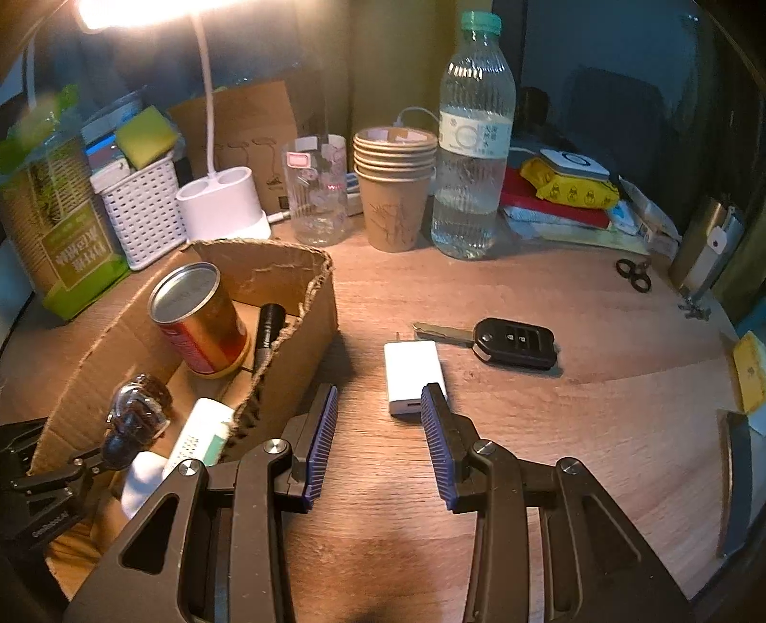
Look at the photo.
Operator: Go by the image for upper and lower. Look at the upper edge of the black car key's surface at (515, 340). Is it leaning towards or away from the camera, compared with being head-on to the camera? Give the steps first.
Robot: Normal (right, down, forward): x=0.00, y=-0.65, z=-0.76
Result: away
